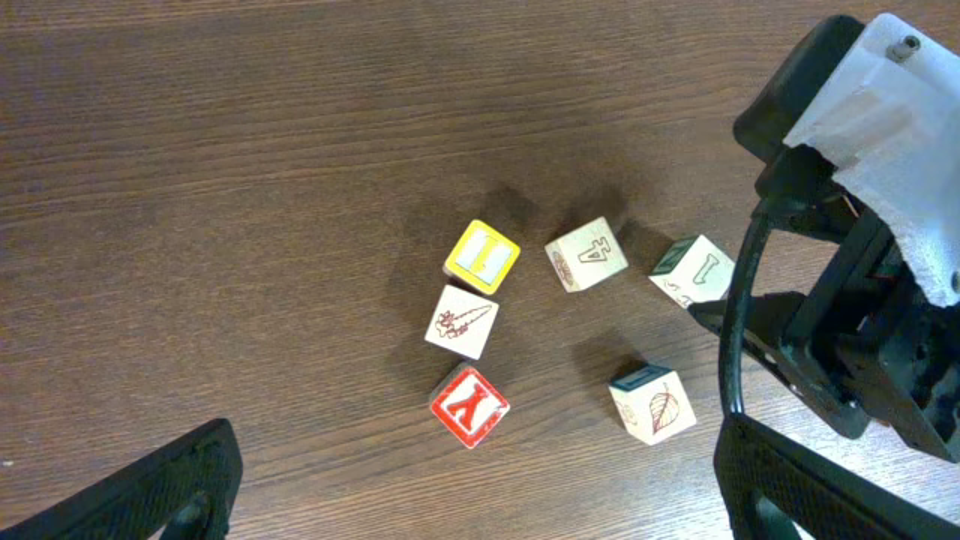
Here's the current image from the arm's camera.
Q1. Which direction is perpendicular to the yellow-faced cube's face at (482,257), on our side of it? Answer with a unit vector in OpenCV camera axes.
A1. x=0.11, y=-0.07, z=-0.99

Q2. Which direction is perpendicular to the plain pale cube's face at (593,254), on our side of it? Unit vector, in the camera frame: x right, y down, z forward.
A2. x=0.09, y=-0.07, z=-0.99

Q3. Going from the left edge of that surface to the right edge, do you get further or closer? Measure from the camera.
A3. further

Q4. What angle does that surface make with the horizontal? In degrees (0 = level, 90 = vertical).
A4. 2 degrees

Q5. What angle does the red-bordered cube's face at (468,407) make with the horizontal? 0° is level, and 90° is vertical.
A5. 1 degree

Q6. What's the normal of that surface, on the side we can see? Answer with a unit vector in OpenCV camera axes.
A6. x=0.09, y=-0.09, z=-0.99

